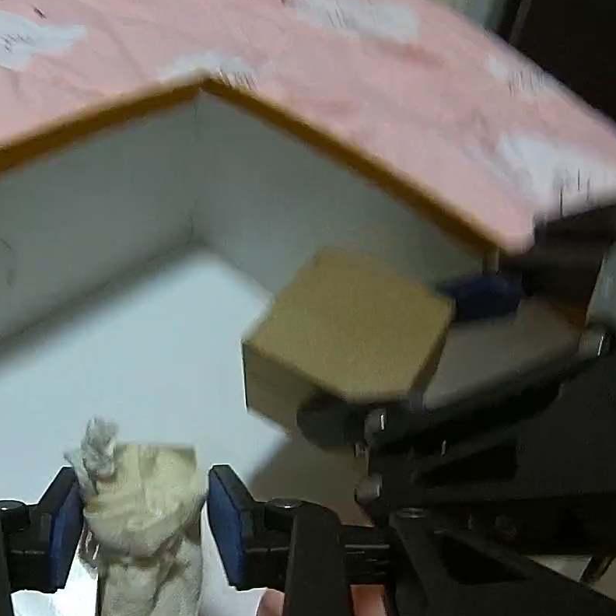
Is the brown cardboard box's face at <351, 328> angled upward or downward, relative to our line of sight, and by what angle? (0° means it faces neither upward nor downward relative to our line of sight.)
36° up
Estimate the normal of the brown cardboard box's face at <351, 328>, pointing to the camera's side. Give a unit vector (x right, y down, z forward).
(0.02, -0.61, -0.79)
